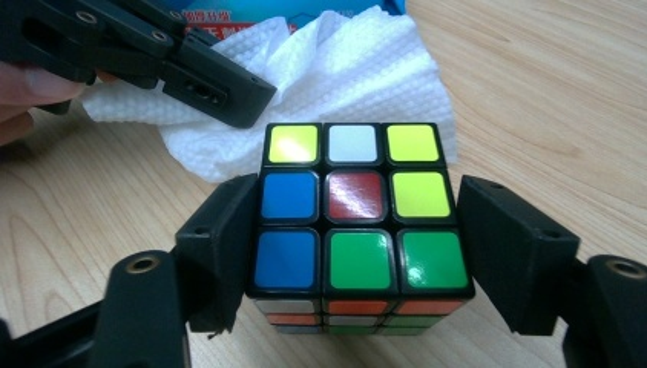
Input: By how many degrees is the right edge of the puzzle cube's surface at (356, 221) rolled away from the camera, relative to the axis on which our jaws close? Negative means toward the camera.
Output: -2
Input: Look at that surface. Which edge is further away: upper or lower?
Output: upper
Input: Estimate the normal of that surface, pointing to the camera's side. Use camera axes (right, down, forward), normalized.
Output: (-0.02, -0.52, -0.86)
